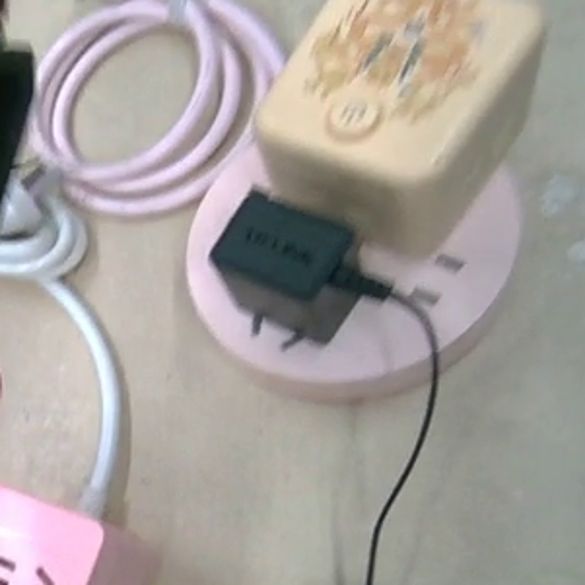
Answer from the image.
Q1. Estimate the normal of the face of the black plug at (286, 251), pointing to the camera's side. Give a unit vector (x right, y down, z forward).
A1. (-0.12, -0.32, -0.94)

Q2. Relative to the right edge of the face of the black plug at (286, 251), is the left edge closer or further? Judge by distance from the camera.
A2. further

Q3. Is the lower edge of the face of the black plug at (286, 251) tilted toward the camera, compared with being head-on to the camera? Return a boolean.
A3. true

